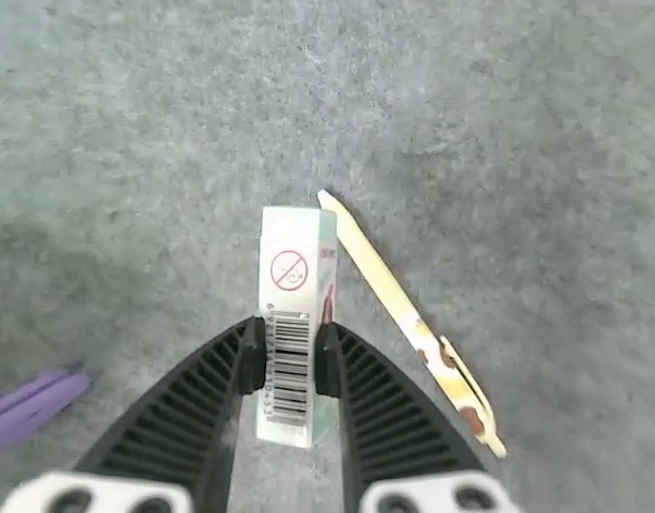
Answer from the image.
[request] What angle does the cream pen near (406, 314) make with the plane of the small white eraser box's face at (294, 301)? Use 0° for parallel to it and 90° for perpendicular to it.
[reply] 6°
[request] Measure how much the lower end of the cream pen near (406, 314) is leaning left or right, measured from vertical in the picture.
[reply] 36° right
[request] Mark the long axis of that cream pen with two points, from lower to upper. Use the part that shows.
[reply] (508, 454) and (318, 191)
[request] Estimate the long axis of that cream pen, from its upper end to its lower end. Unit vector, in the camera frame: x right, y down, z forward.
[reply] (0.58, 0.81, -0.02)
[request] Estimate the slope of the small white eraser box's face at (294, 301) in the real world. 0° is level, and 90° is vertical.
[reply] 13°
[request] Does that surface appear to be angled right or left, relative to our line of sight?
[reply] Left
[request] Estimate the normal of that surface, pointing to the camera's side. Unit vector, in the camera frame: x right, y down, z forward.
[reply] (-0.20, -0.02, -0.98)
